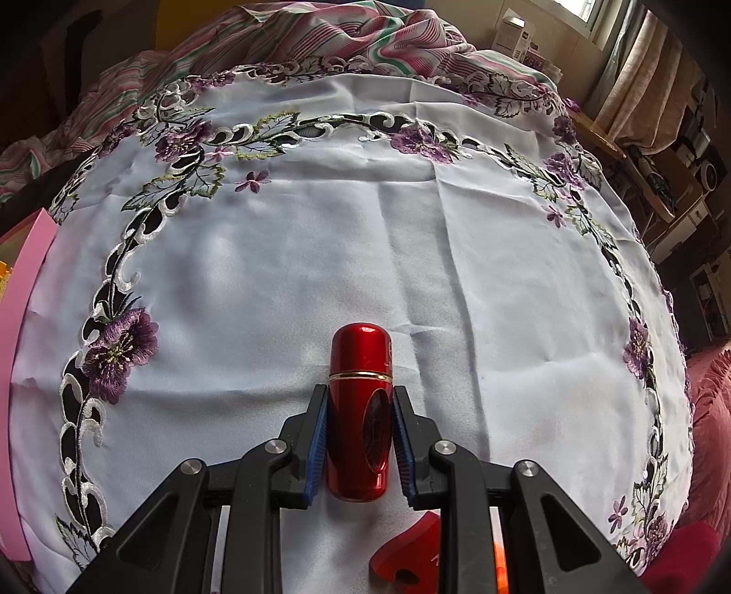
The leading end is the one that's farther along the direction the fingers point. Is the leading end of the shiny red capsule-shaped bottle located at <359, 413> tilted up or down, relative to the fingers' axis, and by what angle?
Up by 57 deg
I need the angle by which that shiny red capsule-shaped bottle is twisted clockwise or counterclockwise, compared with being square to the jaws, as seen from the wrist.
Clockwise by 4 deg
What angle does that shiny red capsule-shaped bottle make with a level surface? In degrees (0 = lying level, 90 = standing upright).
5 deg
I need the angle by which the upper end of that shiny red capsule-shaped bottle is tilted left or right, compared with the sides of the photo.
Right by 4 deg
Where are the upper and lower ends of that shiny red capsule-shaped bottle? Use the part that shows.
<364, 323> and <353, 502>
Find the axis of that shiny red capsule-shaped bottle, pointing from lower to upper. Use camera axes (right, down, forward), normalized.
x=0.05, y=-0.92, z=0.39
